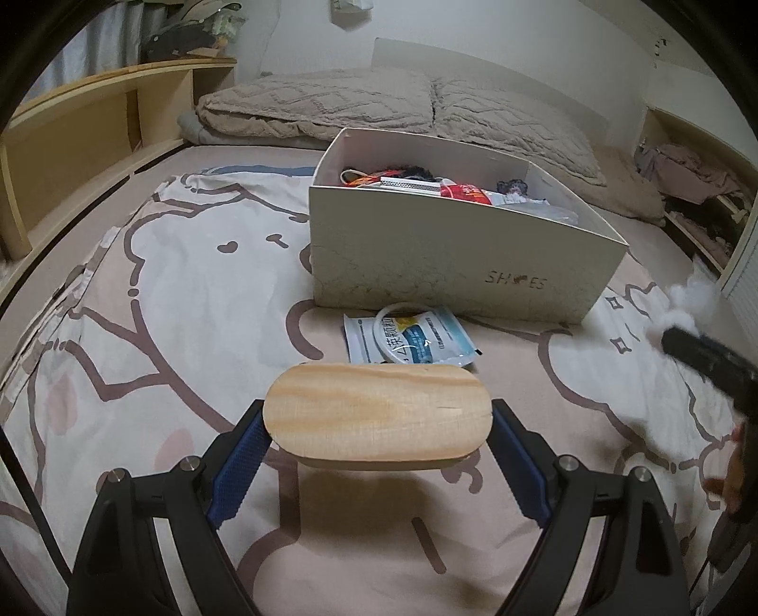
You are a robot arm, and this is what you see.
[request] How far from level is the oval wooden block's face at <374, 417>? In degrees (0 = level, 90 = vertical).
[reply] 11°
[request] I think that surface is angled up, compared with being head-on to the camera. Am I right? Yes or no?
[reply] Yes
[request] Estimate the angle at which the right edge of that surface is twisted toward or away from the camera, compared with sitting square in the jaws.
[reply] Toward the camera by 1°
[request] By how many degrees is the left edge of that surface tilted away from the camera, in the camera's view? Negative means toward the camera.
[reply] 1
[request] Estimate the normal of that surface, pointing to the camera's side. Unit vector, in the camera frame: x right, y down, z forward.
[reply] (0.00, -0.63, -0.78)
